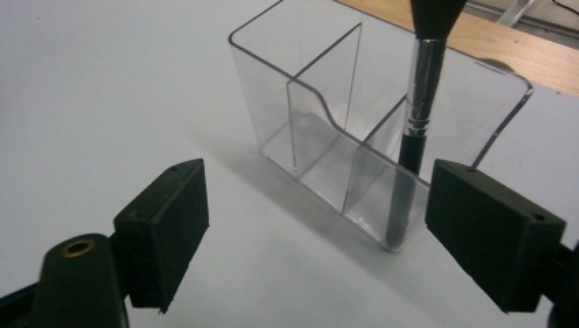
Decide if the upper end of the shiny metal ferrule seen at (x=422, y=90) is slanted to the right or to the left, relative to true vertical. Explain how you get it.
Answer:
Ends: upper (x=432, y=40); lower (x=413, y=136)
Axis, lower to upper (right, down, forward): [-0.01, -0.88, -0.48]
Up: [-0.07, -0.52, -0.85]
Result: To the left
